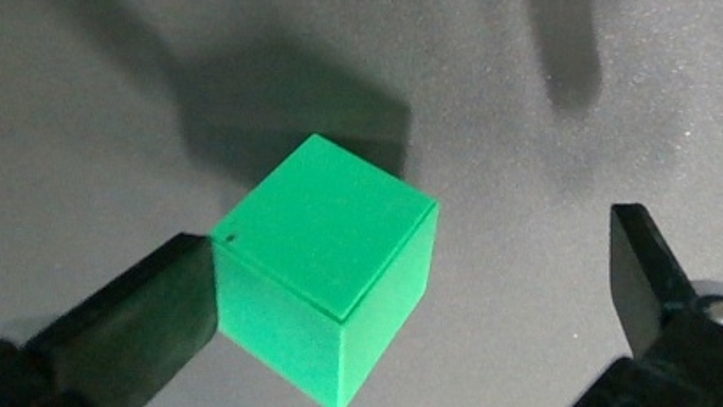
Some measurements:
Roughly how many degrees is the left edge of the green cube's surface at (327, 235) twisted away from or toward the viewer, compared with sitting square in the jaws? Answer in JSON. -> {"direction": "toward", "degrees": 11}
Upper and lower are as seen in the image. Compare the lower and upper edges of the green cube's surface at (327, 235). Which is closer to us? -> The lower edge
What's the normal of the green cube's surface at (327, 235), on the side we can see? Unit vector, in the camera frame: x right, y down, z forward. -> x=0.07, y=-0.56, z=-0.83
